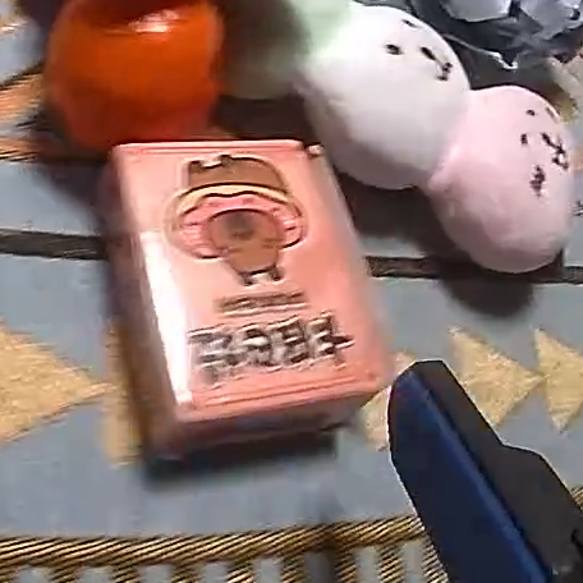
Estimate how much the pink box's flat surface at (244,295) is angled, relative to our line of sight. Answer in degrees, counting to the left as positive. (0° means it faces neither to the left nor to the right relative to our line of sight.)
-21
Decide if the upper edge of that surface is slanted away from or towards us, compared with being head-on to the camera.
Away.
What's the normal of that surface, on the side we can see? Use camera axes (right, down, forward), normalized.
x=0.38, y=-0.39, z=-0.83
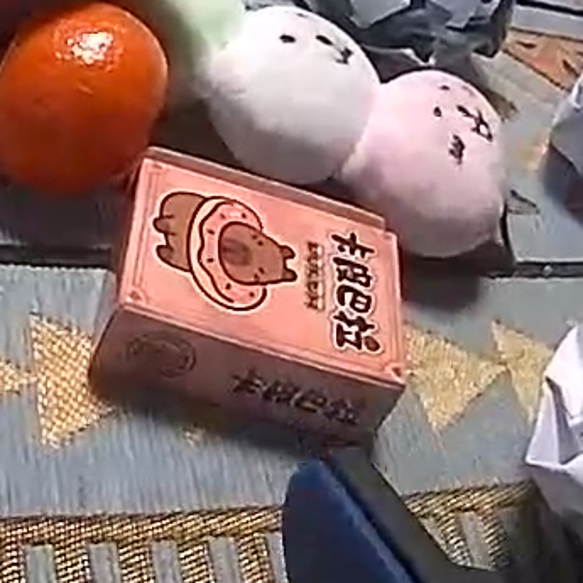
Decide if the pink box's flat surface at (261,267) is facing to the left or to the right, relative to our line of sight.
Right.
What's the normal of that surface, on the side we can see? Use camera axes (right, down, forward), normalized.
x=0.38, y=-0.65, z=-0.66
